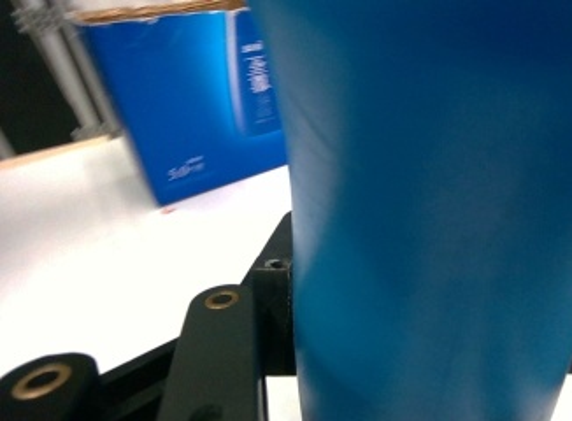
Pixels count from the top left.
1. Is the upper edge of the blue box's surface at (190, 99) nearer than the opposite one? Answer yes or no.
yes
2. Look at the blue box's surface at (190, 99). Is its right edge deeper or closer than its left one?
deeper
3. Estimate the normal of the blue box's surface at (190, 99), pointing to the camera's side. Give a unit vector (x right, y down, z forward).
(0.45, 0.47, -0.76)
